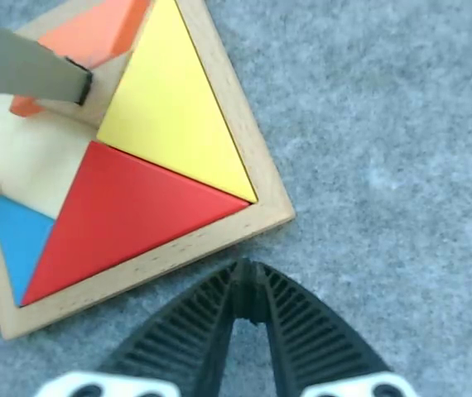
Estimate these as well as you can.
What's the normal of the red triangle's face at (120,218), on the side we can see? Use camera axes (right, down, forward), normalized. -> (-0.24, -0.11, -0.96)
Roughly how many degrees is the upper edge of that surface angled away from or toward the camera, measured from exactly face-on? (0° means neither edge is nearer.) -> Away by 4°
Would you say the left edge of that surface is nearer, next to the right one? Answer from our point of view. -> No
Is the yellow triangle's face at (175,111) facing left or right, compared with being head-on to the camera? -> Left
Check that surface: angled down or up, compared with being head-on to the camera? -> Up
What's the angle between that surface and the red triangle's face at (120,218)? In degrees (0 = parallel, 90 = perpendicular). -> 1°
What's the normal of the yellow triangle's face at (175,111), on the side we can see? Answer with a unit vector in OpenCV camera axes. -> (-0.24, -0.13, -0.96)
